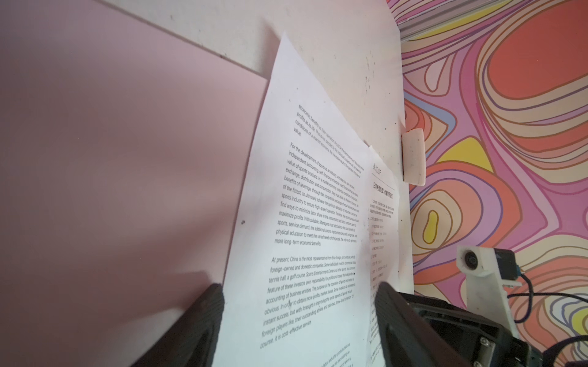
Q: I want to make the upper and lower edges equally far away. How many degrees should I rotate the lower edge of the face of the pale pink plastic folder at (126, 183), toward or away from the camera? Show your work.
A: Normal (right, down, forward): (0.79, -0.01, -0.61)
Result: turn it 1 deg away from the camera
